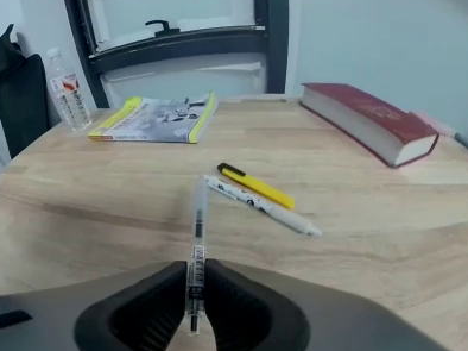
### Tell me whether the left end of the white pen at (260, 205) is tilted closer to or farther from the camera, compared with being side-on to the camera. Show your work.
Ends: left (204, 178); right (321, 233)
Axis, right to left (right, down, forward): (-0.85, -0.36, 0.39)
Result: Farther.

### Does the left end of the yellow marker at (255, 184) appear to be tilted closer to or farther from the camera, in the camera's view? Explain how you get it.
Ends: left (218, 165); right (294, 205)
Axis, right to left (right, down, forward): (-0.82, -0.42, 0.39)
Result: Farther.

